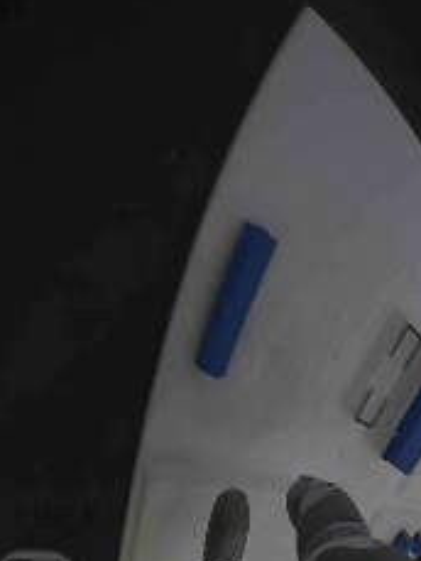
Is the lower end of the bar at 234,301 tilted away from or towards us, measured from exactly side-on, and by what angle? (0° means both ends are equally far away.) 5 degrees away.
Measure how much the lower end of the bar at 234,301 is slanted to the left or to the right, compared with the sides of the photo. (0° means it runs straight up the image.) 21 degrees left.
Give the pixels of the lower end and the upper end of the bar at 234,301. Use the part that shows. 208,374 and 263,228
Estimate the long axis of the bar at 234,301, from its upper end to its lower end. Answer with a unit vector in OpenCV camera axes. [-0.39, 0.92, 0.06]
